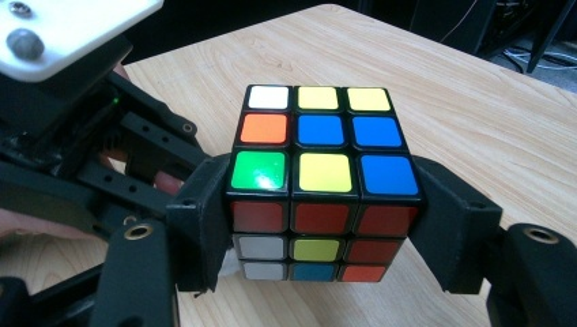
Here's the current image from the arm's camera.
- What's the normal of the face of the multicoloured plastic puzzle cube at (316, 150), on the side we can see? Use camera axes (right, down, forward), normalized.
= (0.04, -0.62, -0.79)
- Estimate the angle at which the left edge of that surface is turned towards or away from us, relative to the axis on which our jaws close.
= Towards by 1 degree
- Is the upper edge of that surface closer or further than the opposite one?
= Further
